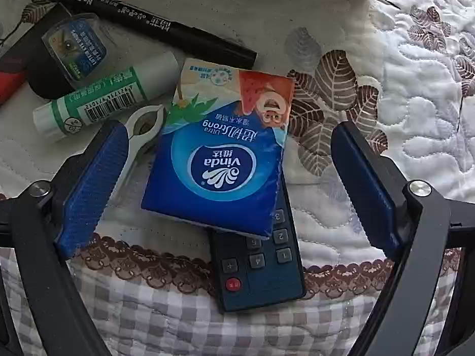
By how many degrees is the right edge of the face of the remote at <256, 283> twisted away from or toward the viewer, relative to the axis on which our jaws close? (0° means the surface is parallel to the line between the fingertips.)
1 degree away
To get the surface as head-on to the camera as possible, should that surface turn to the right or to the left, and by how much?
turn it 7 degrees left
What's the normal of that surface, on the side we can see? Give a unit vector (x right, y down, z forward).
x=0.06, y=-0.11, z=-0.99
